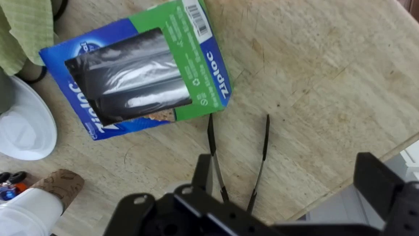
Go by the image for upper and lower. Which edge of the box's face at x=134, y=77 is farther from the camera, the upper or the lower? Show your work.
Normal (right, down, forward): x=-0.23, y=0.45, z=-0.86
Result: Lower
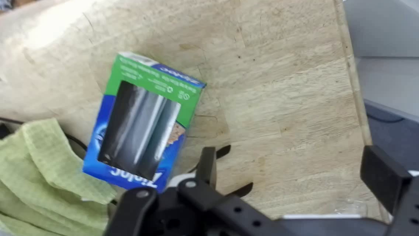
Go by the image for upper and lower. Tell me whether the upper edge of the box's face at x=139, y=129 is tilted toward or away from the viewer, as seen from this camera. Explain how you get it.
Normal (right, down, forward): x=-0.07, y=0.24, z=-0.97
Result: Toward
